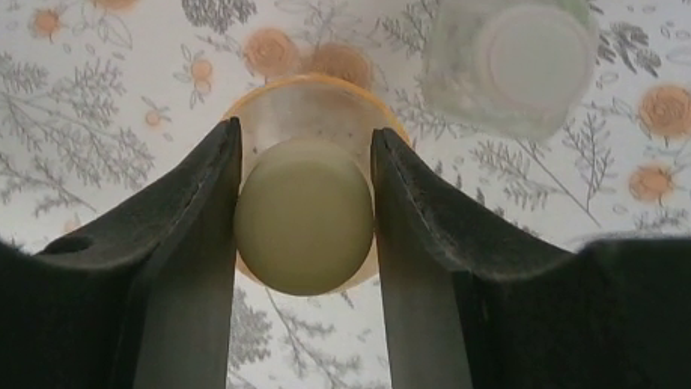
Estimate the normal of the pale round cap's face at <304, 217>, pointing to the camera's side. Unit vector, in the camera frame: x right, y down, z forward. (0.03, 0.06, -1.00)
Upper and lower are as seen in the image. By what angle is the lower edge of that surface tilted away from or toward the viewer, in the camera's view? 6 deg away
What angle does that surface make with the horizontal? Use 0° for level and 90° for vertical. 14 deg
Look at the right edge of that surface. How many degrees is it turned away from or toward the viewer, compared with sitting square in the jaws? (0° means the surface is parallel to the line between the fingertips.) 1 deg toward
